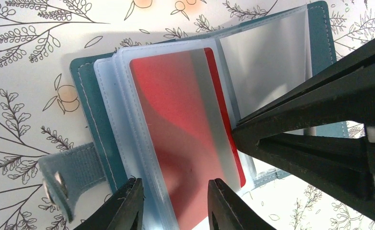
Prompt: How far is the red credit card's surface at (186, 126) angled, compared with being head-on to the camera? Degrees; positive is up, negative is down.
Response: 0

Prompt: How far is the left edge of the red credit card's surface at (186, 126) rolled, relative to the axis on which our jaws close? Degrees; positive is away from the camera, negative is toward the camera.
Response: -35

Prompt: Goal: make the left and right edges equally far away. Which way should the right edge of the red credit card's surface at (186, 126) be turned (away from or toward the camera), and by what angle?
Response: turn it 37 deg toward the camera

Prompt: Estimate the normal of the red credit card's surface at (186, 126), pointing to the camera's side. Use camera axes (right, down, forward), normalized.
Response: x=0.61, y=-0.05, z=-0.79

